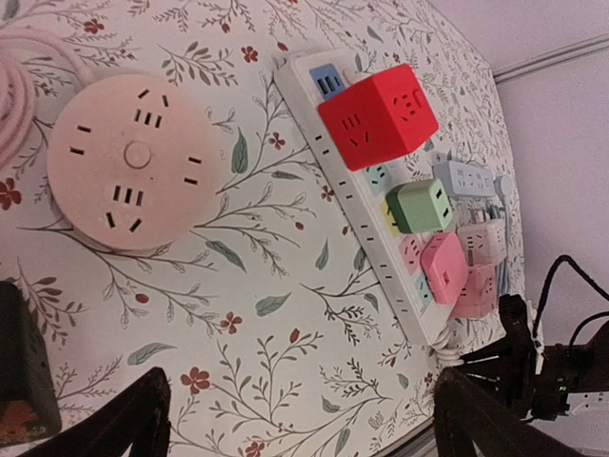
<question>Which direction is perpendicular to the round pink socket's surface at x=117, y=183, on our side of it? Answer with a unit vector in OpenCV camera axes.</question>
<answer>(0.62, -0.09, -0.78)</answer>
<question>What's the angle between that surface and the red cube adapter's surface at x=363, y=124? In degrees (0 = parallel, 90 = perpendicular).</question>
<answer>89°</answer>
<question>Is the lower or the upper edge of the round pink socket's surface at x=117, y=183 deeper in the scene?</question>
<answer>upper</answer>
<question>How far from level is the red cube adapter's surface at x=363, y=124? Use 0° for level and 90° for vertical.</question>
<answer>89°</answer>
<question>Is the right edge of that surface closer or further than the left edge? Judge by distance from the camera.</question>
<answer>closer</answer>
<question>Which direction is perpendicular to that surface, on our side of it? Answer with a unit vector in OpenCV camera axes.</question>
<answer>(-0.64, 0.51, -0.58)</answer>
